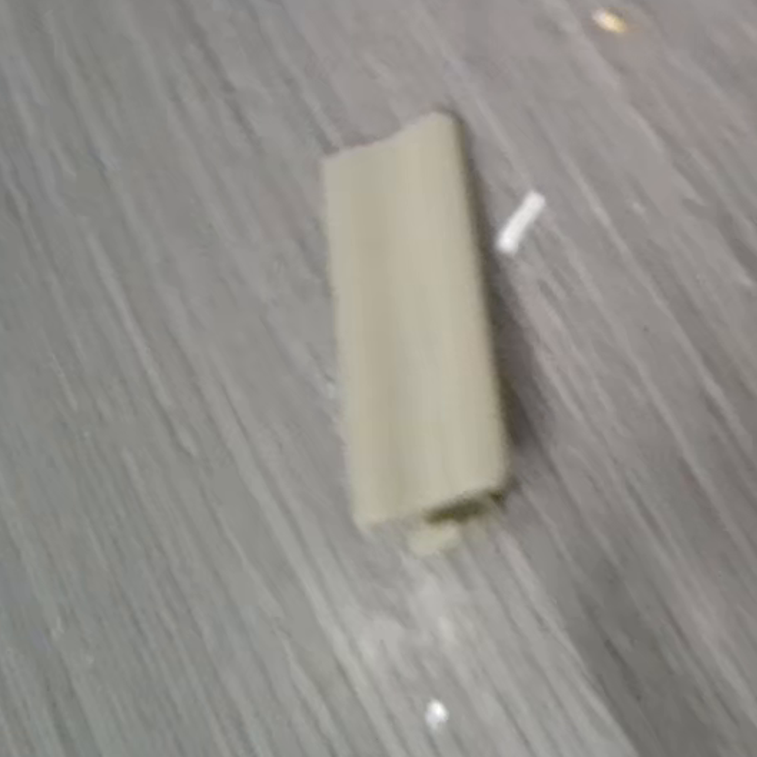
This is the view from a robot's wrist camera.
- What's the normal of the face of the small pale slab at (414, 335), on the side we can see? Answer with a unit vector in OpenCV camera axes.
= (-0.58, -0.15, -0.80)
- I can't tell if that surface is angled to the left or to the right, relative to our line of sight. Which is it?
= Left.
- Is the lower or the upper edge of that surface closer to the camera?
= Lower.
